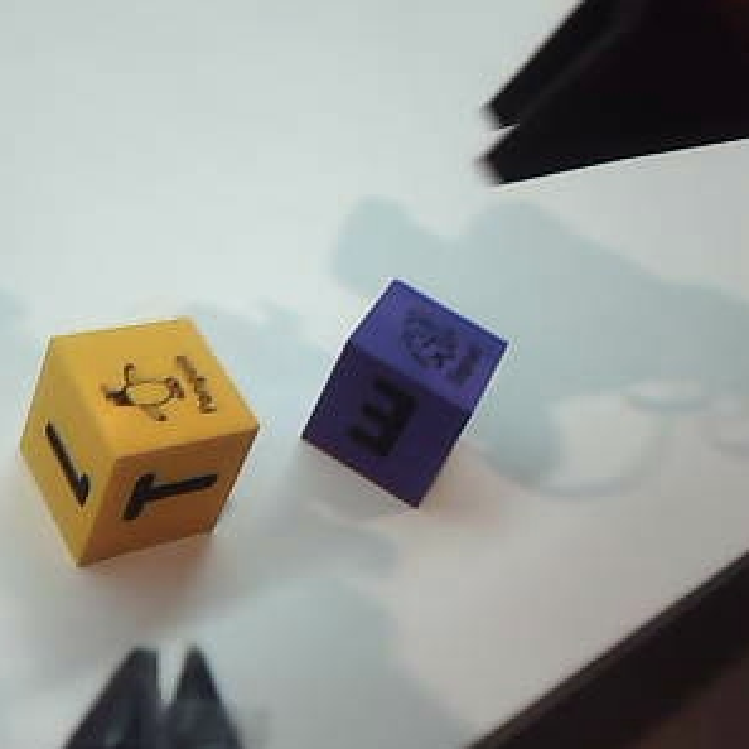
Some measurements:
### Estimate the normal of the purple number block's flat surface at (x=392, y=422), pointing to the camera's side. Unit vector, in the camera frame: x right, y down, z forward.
(-0.32, 0.51, -0.80)

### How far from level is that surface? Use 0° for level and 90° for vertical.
90 degrees.

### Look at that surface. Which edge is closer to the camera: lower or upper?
Upper.

